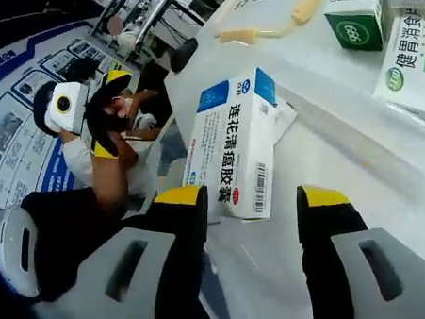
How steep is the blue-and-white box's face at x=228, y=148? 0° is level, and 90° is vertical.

1 deg

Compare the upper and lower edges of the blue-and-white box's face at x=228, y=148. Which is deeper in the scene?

upper

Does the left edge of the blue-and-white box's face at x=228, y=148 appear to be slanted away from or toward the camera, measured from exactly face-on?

away

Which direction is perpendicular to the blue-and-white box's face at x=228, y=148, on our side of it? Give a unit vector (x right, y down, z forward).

(-0.76, -0.23, -0.61)

